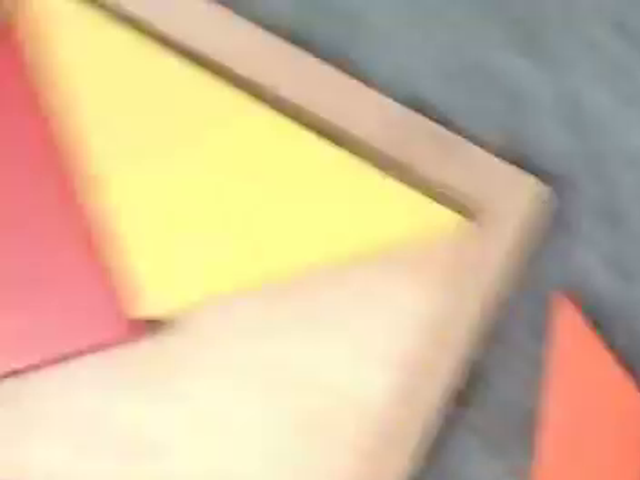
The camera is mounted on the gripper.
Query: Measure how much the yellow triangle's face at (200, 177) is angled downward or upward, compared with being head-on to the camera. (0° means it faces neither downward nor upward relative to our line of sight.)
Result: 6° upward
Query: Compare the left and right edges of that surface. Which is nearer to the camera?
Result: the right edge
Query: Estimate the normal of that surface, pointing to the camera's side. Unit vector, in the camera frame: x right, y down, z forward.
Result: x=-0.15, y=-0.05, z=-0.99
